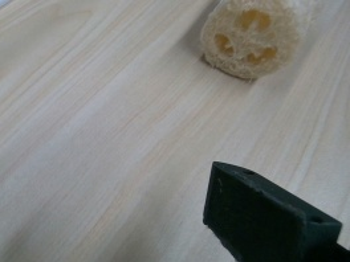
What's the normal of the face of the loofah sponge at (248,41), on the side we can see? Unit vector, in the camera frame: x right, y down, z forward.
[-0.42, 0.66, -0.63]
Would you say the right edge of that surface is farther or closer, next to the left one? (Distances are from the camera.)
closer
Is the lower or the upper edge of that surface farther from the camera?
lower
